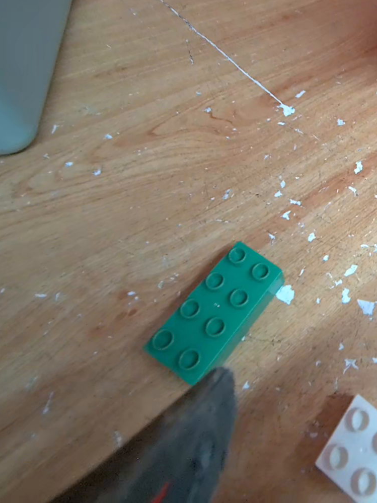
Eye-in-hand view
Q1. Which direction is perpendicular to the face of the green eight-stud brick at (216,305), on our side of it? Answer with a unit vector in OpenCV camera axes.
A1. (-0.29, -0.40, -0.87)

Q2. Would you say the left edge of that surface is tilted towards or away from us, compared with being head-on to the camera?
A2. Away

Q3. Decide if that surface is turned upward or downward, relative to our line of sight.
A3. Up

